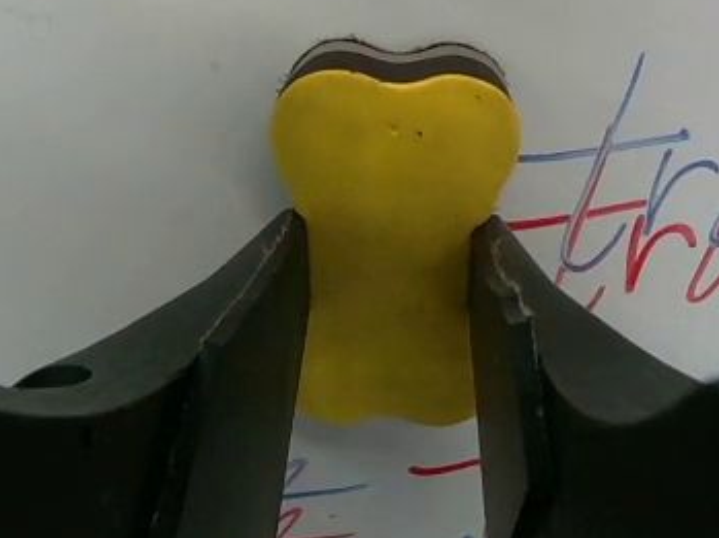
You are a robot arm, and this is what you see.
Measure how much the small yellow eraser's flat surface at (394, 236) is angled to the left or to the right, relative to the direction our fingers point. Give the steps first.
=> Normal (right, down, forward): x=-0.06, y=0.55, z=-0.83
Fingers: x=0.05, y=-0.86, z=0.50
Result: to the right by 1°
